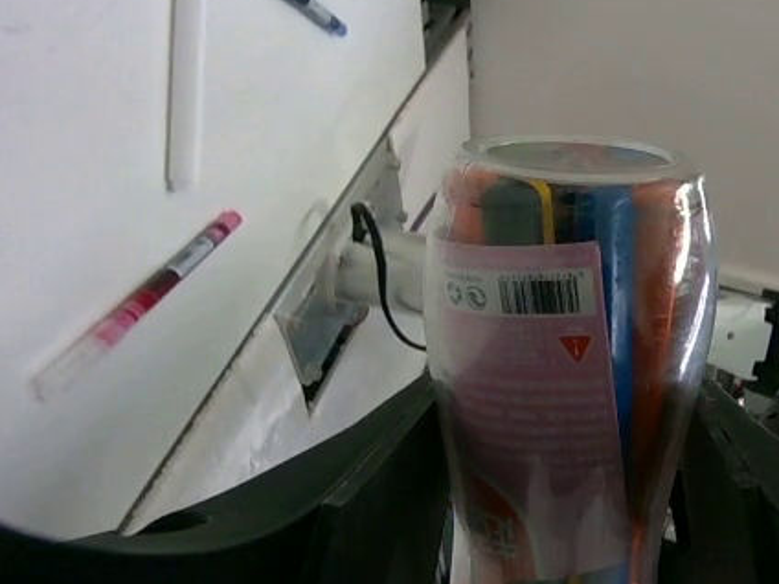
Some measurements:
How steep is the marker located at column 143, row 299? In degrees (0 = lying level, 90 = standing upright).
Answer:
2°.
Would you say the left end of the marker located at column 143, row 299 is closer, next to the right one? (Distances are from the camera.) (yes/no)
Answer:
Yes.
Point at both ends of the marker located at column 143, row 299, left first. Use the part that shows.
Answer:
column 37, row 396 and column 236, row 213
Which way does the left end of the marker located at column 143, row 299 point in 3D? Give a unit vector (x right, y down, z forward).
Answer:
[-0.41, 0.62, -0.67]
